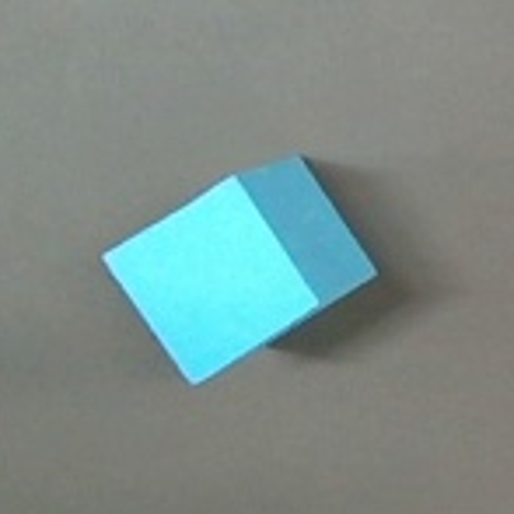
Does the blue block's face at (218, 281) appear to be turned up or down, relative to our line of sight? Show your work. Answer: Normal (right, down, forward): (-0.41, 0.19, -0.89)
Result: Down.
